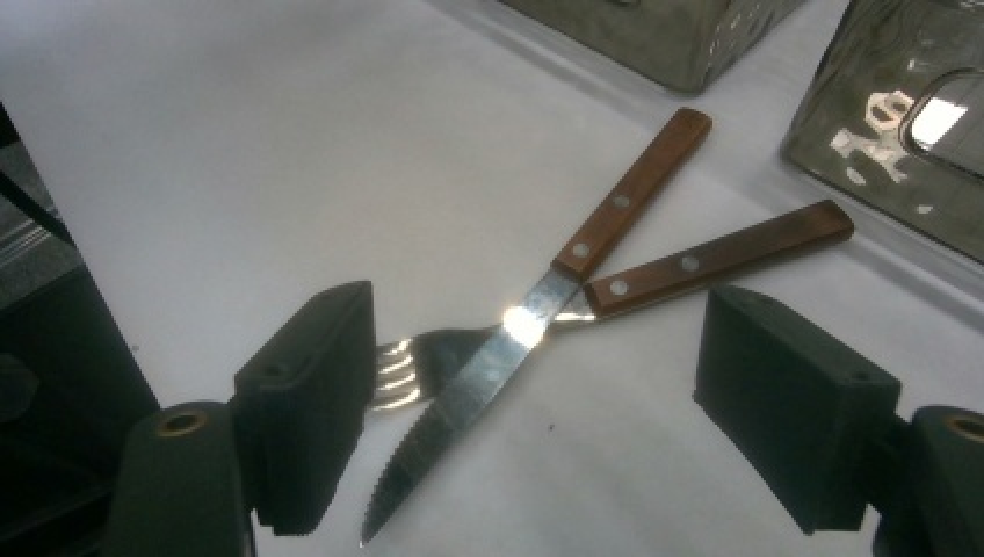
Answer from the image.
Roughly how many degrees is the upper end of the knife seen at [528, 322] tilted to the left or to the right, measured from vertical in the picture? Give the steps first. Ends: upper [701, 112]; lower [352, 534]
Result: 40° right
